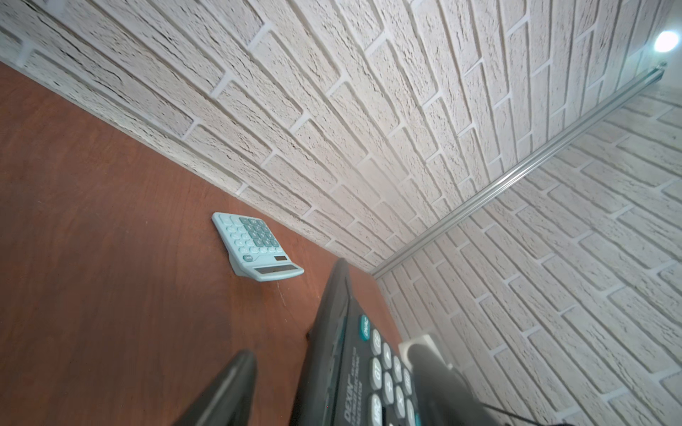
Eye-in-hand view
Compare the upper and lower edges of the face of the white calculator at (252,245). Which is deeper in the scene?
The upper edge
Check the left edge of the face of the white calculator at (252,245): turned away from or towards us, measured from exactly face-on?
Towards us
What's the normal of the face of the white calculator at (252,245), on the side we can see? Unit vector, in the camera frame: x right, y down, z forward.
x=0.65, y=-0.74, z=-0.18
